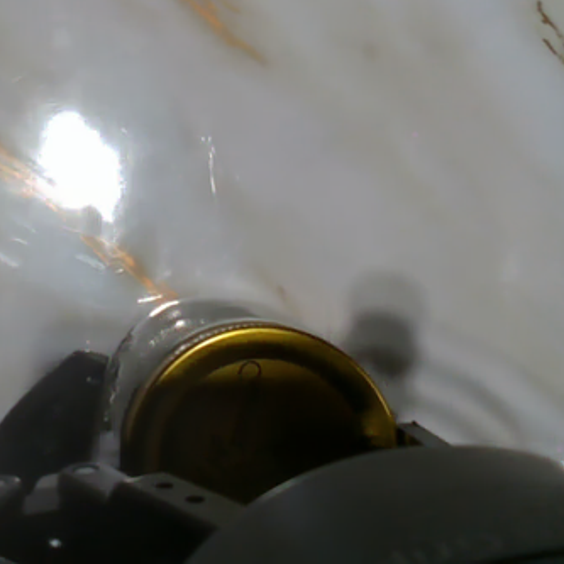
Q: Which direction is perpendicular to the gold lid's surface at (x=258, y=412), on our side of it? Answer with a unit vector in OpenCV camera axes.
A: [0.28, 0.13, -0.95]
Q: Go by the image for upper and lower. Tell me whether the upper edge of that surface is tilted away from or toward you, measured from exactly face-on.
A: toward
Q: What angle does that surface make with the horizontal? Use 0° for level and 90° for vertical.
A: 6 degrees
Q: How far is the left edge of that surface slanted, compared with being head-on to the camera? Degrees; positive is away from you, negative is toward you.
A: -15
